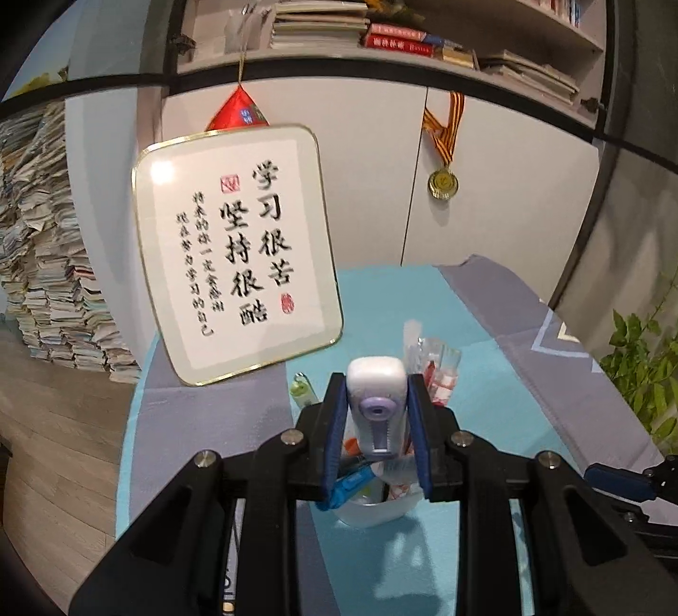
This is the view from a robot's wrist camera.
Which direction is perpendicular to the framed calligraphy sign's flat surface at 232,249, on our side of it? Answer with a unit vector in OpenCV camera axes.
[0.39, 0.18, -0.90]

